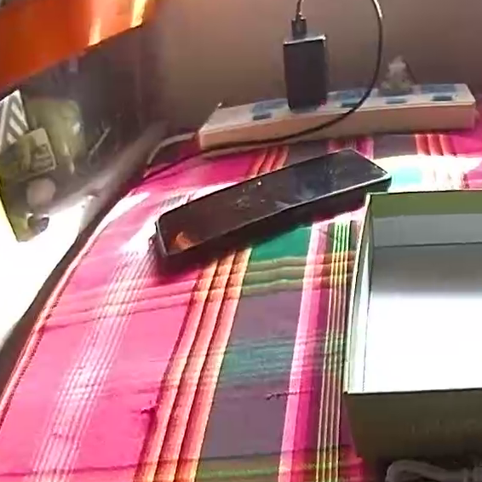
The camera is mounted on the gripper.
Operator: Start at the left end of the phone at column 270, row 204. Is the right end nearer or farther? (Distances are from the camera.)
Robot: farther
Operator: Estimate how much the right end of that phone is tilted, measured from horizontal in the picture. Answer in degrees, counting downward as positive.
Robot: -21
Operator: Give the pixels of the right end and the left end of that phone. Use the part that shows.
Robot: column 386, row 165 and column 157, row 252
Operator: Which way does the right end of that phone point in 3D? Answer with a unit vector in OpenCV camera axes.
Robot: (0.93, -0.35, 0.15)
